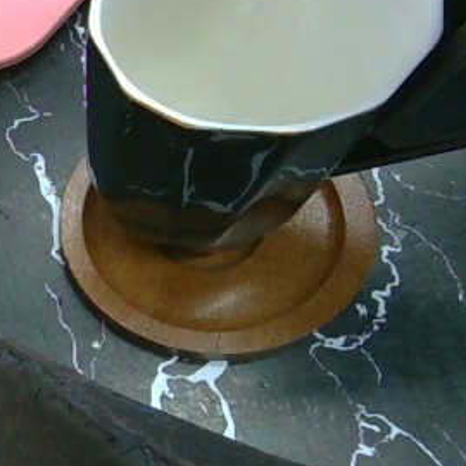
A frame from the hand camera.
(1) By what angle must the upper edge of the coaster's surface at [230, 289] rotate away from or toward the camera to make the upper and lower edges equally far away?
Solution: Turn it toward the camera by 18°.
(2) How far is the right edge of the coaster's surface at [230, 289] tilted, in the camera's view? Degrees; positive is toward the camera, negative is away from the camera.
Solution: -9
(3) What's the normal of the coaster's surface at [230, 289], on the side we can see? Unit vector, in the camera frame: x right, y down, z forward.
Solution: x=0.14, y=-0.37, z=-0.92
